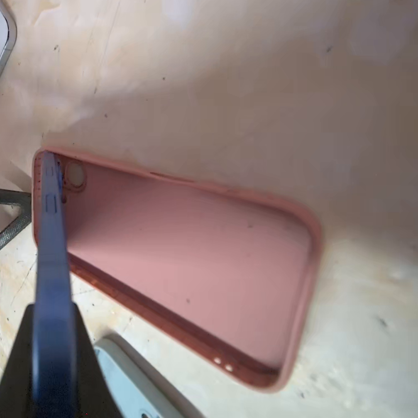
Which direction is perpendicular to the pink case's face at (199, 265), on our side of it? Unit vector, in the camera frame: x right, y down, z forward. (-0.32, 0.23, -0.92)
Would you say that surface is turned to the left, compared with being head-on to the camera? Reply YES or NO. YES
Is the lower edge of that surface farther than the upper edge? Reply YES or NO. YES
